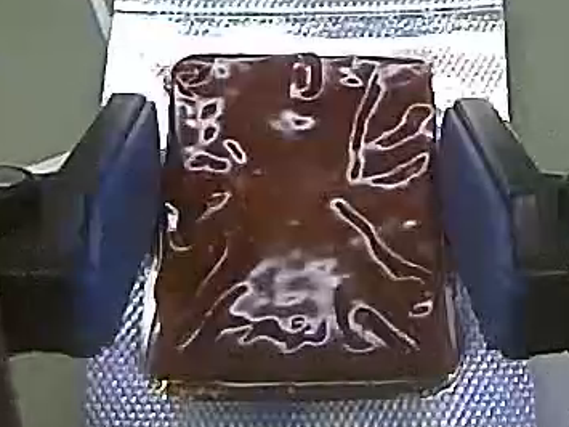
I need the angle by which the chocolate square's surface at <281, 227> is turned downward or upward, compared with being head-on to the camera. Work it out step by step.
Normal (right, down, forward): (-0.04, -0.23, -0.97)
Result: Upward by 12°.
